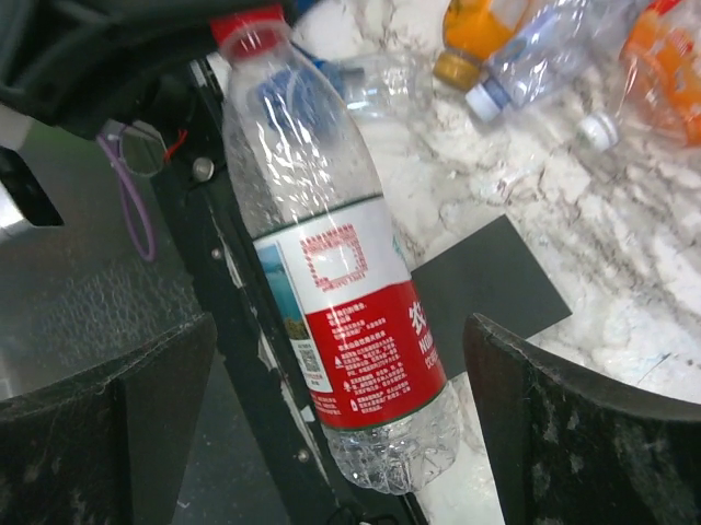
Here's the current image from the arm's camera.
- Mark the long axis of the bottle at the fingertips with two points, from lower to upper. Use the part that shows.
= [411, 491] and [243, 12]
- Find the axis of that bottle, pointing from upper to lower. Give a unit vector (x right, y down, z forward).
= (0.33, 0.94, 0.01)
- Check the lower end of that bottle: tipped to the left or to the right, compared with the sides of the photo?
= To the right.
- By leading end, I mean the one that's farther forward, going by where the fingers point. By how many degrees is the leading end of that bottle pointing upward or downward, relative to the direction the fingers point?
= 42 degrees upward.
